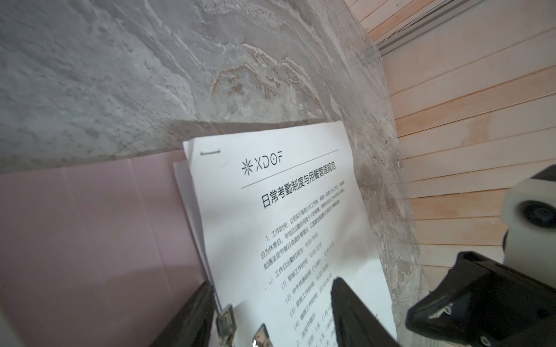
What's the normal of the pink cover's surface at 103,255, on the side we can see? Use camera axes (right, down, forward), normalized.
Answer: x=0.73, y=-0.19, z=-0.66
